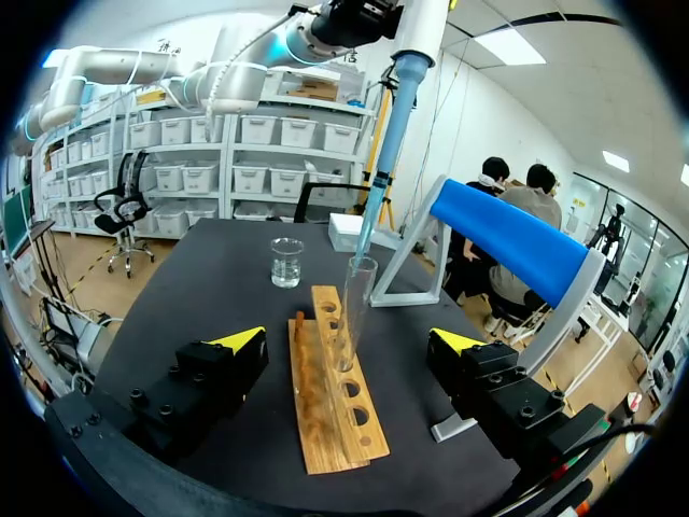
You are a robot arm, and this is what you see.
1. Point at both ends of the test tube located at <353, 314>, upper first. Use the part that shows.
<365, 256> and <339, 371>
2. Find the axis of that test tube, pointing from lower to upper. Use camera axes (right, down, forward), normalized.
(0.14, -0.85, -0.52)
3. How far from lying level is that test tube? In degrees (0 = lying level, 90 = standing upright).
86°
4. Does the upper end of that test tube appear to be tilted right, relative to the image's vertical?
yes
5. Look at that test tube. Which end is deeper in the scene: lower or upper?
the lower end
